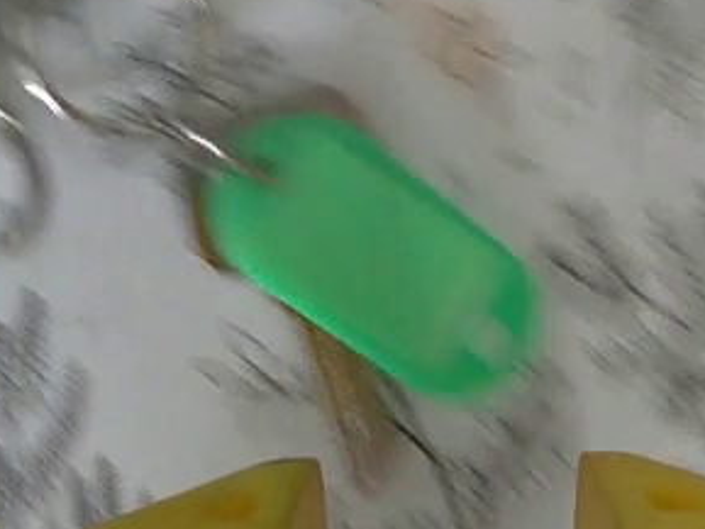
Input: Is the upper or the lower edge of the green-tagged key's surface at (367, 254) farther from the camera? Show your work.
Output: Normal (right, down, forward): (0.23, 0.15, -0.96)
Result: Lower
